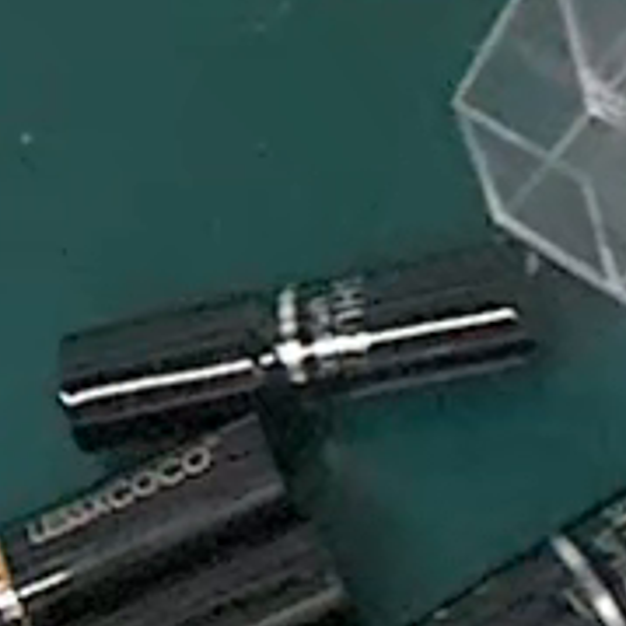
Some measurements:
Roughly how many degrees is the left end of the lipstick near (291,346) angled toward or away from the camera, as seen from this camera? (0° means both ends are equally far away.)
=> 4 degrees away.
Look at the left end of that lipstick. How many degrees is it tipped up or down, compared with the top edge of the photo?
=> 12 degrees down.
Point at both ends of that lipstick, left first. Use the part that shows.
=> (58,397) and (538,292)
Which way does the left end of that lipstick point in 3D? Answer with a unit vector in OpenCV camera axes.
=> [-0.98, 0.20, 0.05]
